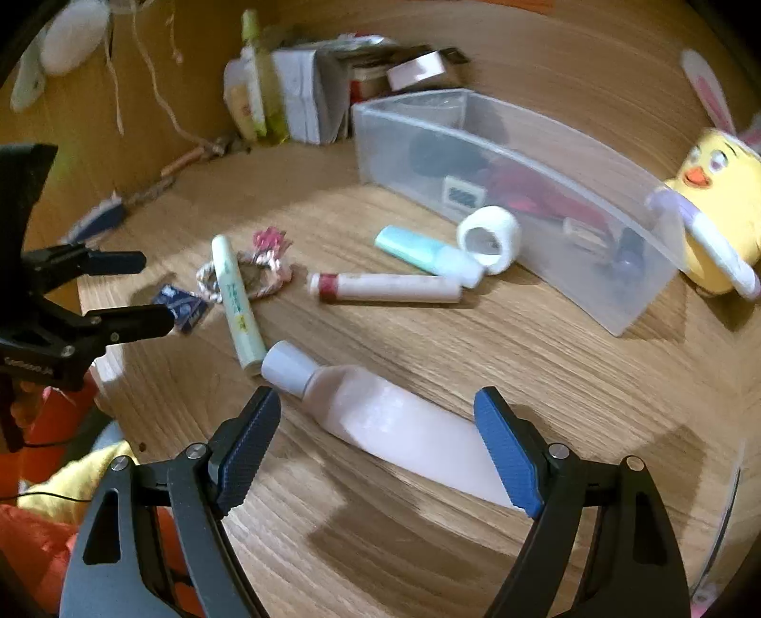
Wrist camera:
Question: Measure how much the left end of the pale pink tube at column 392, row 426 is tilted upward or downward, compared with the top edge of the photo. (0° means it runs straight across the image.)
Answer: 28 degrees upward

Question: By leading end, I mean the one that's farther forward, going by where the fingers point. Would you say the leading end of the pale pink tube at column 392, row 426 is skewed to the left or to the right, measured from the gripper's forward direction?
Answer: to the left

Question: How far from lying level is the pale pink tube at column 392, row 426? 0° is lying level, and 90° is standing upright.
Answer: 4 degrees

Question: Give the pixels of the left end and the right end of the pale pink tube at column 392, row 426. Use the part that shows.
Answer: column 268, row 352 and column 522, row 486

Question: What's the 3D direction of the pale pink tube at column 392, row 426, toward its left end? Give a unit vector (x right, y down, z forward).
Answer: x=-0.87, y=-0.42, z=0.26

